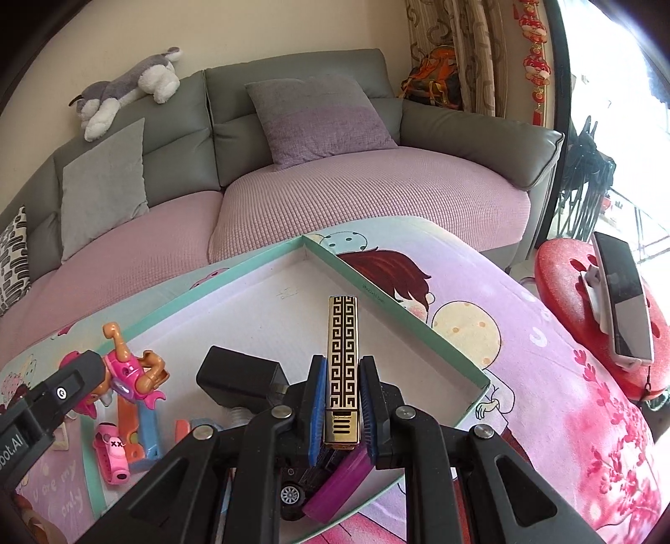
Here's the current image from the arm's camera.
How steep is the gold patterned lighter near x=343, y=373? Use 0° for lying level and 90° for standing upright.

7°

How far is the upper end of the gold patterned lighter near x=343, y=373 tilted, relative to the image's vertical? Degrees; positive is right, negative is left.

2

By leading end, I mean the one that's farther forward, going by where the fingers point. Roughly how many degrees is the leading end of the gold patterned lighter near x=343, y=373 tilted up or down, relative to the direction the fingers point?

up by 35°

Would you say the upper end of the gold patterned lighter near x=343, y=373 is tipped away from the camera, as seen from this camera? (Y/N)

Y

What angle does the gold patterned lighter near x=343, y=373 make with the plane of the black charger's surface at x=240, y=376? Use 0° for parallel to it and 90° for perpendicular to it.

2°

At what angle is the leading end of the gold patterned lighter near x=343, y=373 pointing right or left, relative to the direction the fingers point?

right by 2°

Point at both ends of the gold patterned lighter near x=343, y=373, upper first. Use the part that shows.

x=345, y=295 and x=340, y=449

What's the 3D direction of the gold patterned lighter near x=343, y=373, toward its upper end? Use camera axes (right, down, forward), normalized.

[0.04, -0.70, 0.71]

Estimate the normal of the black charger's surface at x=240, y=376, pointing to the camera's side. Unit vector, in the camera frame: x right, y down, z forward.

[-0.03, -0.74, -0.67]

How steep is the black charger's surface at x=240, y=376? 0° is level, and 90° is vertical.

7°

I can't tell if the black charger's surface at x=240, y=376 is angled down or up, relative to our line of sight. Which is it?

up

